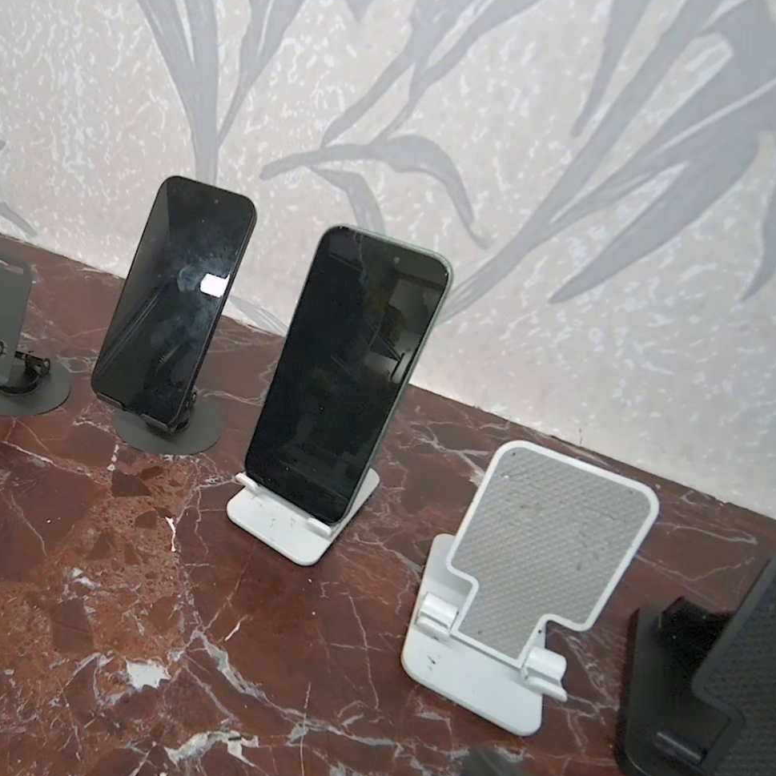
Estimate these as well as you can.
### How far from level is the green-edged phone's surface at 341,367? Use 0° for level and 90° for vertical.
72 deg

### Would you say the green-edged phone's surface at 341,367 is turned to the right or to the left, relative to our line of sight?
left

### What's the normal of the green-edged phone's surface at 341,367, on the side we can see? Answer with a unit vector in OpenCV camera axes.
[-0.23, 0.09, -0.97]

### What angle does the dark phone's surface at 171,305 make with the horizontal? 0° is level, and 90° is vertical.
56 deg

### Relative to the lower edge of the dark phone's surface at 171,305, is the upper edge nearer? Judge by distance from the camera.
no

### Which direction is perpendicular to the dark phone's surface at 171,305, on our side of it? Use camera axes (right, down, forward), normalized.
[0.01, -0.12, -0.99]

